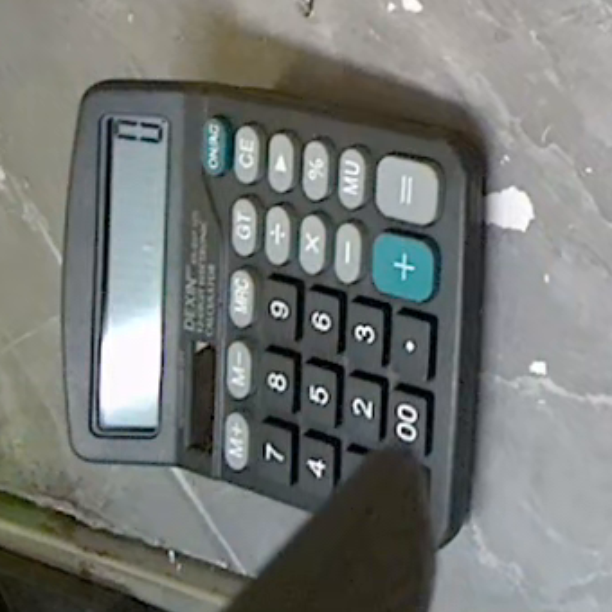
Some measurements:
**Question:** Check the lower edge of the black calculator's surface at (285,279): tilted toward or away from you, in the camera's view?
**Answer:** Away from me

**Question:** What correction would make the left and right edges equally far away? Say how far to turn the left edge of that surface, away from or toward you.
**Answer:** Turn it toward me by 46°

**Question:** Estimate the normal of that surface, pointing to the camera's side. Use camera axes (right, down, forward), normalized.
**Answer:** (-0.68, 0.29, -0.68)

